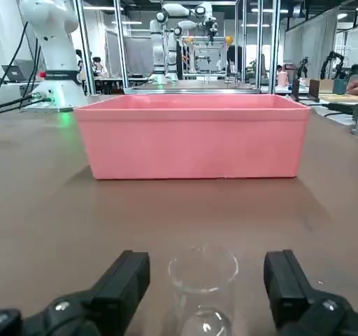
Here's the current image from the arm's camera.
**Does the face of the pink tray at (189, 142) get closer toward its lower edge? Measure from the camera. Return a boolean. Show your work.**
Normal (right, down, forward): [-0.12, 0.42, -0.90]
Result: False

